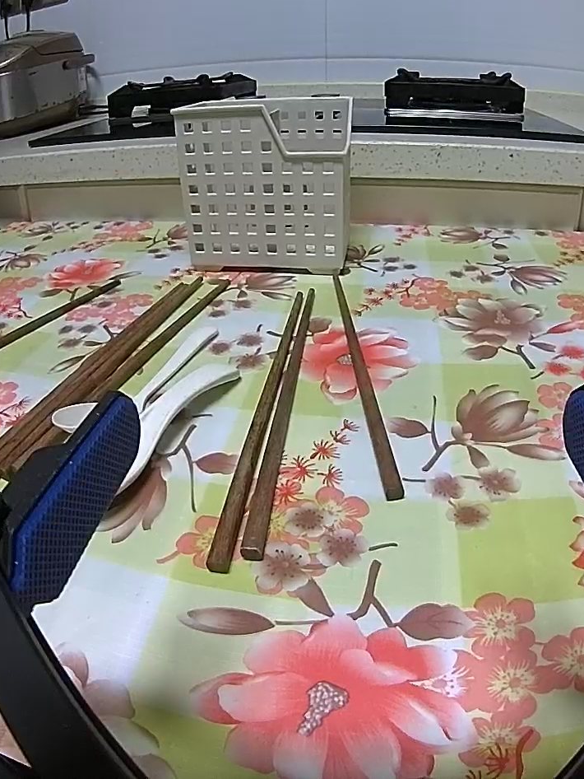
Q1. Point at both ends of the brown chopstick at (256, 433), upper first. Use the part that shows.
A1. (301, 292) and (214, 572)

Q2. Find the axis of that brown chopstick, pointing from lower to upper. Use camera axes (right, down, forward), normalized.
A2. (0.16, -0.60, 0.78)

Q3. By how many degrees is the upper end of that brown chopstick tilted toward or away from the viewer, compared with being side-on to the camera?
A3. Away from the viewer by 51 degrees.

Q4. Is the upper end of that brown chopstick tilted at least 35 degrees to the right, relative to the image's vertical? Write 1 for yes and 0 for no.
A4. 0

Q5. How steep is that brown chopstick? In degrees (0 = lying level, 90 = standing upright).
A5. 0 degrees.

